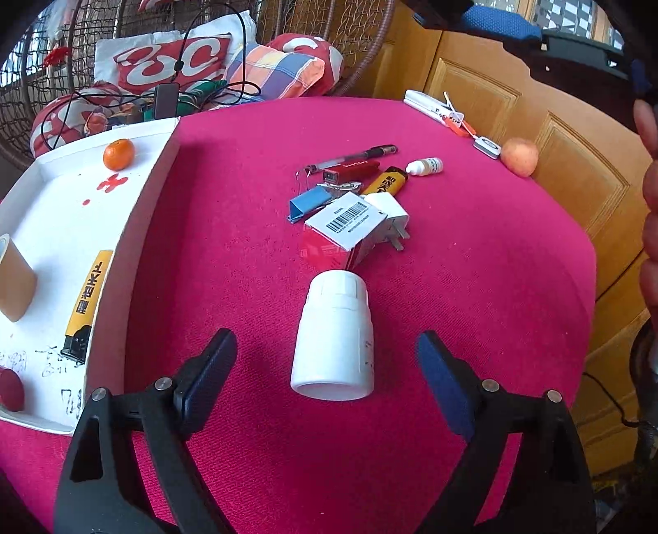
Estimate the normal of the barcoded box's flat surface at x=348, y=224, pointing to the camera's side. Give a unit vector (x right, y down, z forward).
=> (0.18, -0.59, -0.78)
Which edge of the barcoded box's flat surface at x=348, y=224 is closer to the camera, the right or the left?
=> the left edge
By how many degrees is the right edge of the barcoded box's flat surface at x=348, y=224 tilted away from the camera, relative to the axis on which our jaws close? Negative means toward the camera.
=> 9
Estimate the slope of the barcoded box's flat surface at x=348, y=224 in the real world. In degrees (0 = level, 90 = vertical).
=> 1 degree
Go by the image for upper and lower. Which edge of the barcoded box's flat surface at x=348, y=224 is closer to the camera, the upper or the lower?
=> the lower edge
